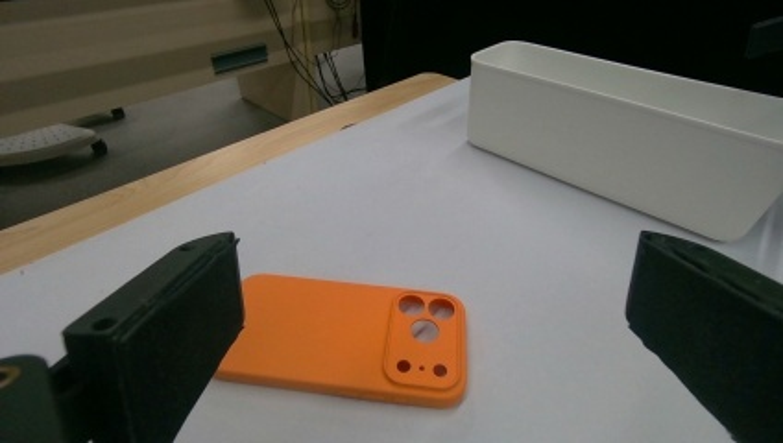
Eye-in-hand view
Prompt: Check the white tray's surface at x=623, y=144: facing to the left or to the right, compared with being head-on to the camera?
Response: Left.

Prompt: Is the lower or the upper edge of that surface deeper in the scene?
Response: Lower.

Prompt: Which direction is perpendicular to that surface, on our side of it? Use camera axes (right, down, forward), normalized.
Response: x=-0.67, y=0.50, z=-0.55

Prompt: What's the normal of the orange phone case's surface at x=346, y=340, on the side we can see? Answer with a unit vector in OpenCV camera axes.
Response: x=0.00, y=-0.77, z=-0.64

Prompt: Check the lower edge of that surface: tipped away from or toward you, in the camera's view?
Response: Toward.

